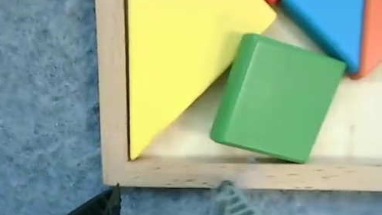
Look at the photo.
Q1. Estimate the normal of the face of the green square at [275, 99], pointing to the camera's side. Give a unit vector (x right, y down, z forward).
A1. (0.19, 0.09, -0.98)

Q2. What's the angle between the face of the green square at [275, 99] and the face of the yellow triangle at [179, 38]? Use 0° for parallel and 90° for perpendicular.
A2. 9°

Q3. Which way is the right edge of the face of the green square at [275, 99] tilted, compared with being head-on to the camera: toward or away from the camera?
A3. away from the camera

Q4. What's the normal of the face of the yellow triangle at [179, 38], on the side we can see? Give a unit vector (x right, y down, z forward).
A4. (0.04, 0.08, -1.00)

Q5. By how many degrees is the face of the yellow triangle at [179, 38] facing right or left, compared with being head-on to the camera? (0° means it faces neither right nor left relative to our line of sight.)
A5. 0°

